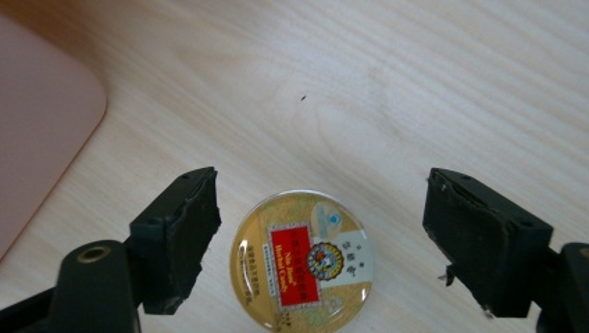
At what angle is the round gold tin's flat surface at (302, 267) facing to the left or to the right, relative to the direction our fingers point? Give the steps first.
Normal (right, down, forward): [0.00, -0.08, -1.00]
Fingers: [-0.01, -0.31, 0.95]
Result: Left by 1°
